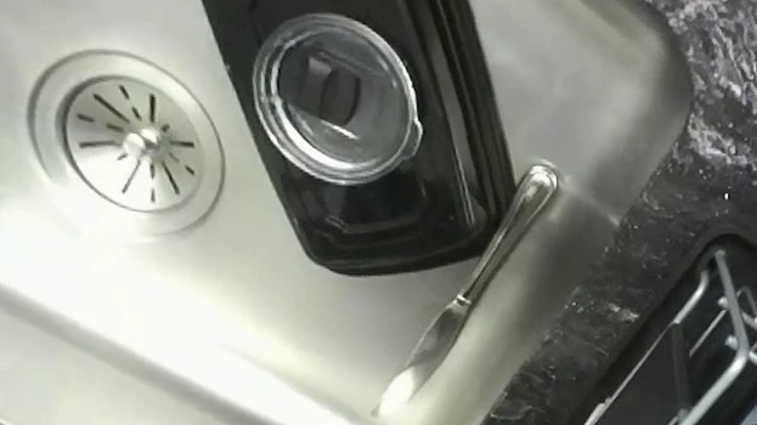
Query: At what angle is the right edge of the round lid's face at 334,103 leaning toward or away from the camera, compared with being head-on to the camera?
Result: toward by 19°
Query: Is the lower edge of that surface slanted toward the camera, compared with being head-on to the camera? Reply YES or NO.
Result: NO
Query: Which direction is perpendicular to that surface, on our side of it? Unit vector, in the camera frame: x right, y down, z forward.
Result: [-0.28, 0.35, -0.89]
